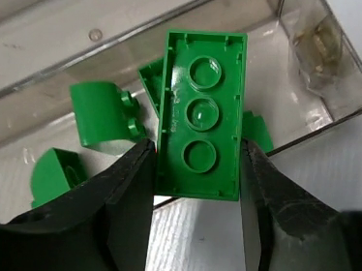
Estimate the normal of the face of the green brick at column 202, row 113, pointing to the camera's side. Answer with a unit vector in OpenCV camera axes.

x=-0.07, y=-0.11, z=-0.99

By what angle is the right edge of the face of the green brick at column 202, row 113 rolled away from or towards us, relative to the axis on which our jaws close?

away from us by 1°

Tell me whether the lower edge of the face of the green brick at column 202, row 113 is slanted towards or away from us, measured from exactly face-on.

towards us

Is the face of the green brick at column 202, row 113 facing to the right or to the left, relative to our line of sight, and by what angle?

to the left by 1°

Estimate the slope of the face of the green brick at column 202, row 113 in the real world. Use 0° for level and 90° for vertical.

4°

